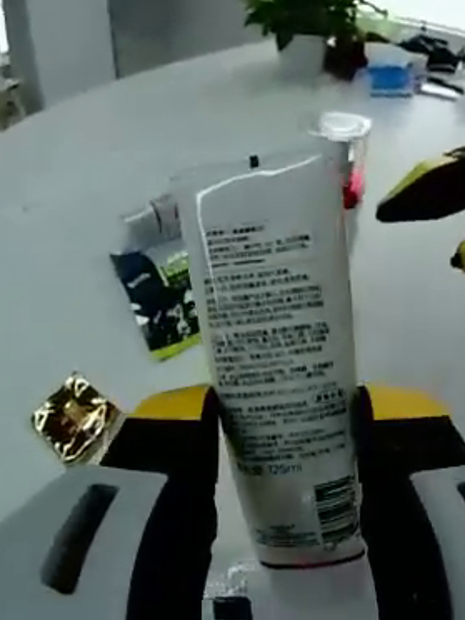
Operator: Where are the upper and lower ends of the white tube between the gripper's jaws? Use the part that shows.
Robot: (265, 147) and (307, 566)
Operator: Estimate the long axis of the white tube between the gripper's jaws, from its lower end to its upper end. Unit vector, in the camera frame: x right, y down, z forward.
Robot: x=-0.11, y=-0.97, z=-0.19
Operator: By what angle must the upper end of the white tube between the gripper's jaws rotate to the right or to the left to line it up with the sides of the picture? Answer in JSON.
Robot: {"turn": "right", "degrees": 6}
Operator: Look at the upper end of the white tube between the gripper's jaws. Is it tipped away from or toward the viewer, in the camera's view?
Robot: toward
